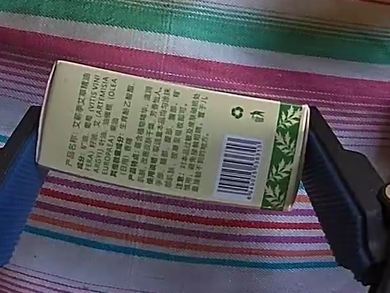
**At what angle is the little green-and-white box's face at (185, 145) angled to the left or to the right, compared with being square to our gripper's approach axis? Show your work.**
Normal (right, down, forward): (0.06, 0.11, -0.99)
Fingers: (-0.05, -0.58, 0.81)
Result: 0°

